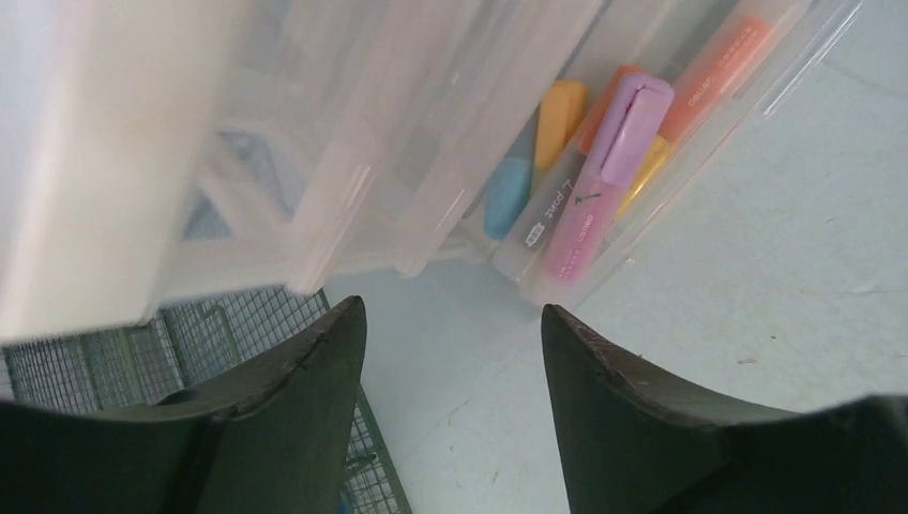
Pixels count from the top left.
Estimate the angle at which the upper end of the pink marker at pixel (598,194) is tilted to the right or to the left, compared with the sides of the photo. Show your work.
Ends: upper (652,75); lower (550,299)
Result: to the right by 24 deg
